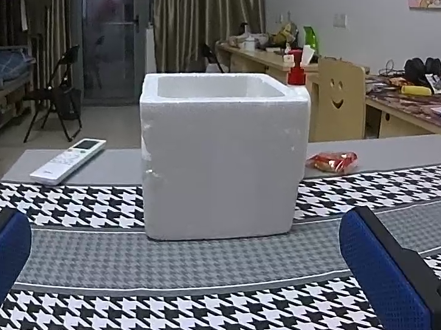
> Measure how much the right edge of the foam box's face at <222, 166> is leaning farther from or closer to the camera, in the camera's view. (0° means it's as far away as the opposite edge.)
Farther by 10 degrees.
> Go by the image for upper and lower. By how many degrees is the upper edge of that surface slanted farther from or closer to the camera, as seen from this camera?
Closer by 23 degrees.
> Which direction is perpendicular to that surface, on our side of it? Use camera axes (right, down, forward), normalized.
(0.15, 0.38, -0.91)
